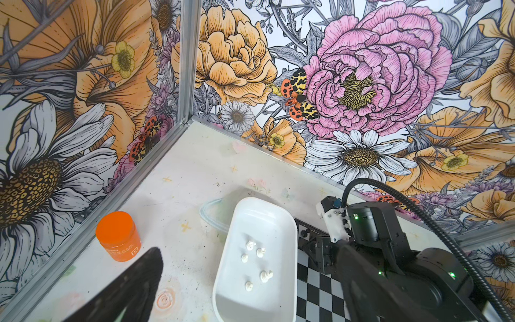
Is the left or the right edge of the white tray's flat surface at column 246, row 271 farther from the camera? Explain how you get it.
Normal (right, down, forward): x=0.32, y=-0.62, z=-0.71
Result: the right edge
